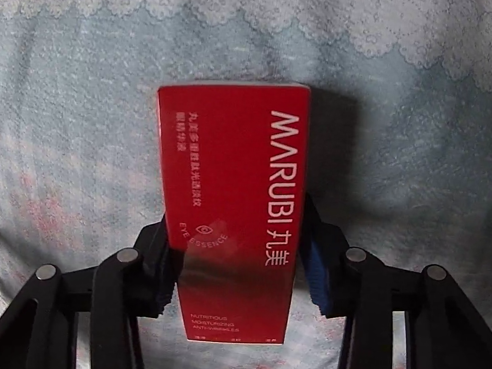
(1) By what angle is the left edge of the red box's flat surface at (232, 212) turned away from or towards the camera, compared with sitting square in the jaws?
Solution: 3 degrees away
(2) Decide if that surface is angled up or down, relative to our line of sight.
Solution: Down
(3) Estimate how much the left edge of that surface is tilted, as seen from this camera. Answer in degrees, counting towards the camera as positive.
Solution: -5
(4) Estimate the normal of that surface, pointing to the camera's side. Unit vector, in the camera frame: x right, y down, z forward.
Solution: (-0.03, 0.39, -0.92)
